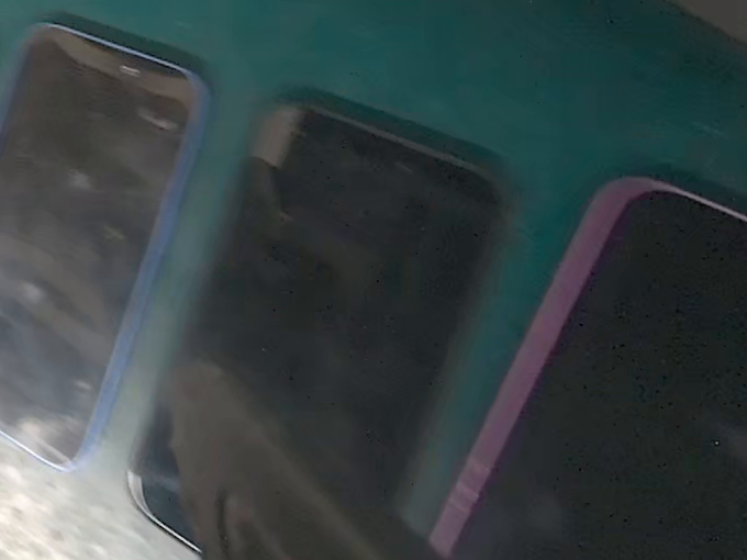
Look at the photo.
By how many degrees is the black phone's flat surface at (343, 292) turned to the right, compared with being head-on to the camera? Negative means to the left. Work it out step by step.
Normal (right, down, forward): (0.14, 0.06, -0.99)
Result: 6
